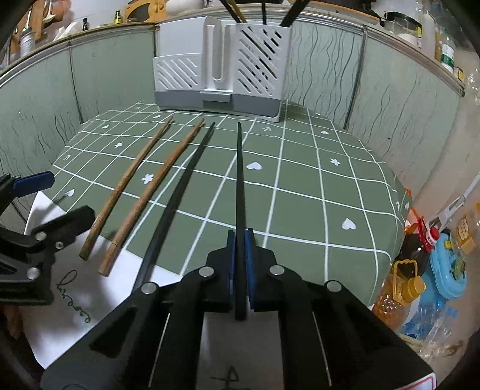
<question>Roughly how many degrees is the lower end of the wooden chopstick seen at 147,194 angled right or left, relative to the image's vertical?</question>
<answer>33 deg left</answer>
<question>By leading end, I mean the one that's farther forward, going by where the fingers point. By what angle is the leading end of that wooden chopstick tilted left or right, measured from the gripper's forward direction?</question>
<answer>13 deg right</answer>
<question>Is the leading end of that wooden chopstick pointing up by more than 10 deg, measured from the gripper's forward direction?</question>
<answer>Yep</answer>
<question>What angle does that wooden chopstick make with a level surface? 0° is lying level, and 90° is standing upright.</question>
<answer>1 deg</answer>
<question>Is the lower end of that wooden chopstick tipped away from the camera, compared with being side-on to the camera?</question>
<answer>Nope</answer>
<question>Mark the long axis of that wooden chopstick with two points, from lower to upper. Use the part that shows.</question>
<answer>102,274 and 204,120</answer>
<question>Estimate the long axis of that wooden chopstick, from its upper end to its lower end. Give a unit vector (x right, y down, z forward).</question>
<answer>(-0.18, 0.71, -0.68)</answer>
